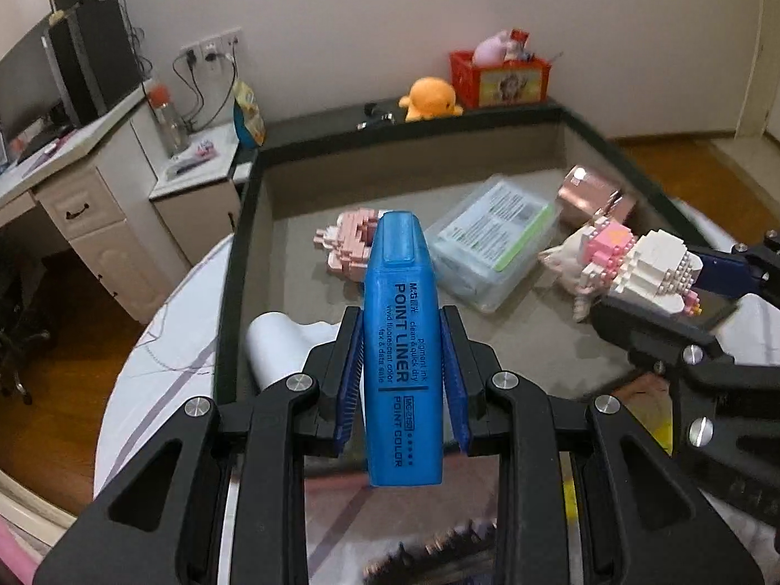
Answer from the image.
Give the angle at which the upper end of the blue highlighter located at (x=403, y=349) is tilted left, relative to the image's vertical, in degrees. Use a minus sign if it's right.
3

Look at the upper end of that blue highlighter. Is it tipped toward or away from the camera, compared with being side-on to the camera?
away

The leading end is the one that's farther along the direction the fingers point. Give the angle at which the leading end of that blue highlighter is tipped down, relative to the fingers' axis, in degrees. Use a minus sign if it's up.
-40

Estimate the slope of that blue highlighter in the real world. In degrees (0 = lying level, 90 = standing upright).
11°

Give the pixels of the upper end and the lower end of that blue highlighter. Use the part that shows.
(x=396, y=211) and (x=409, y=486)

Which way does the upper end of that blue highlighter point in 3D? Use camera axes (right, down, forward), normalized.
[-0.03, -0.92, 0.40]

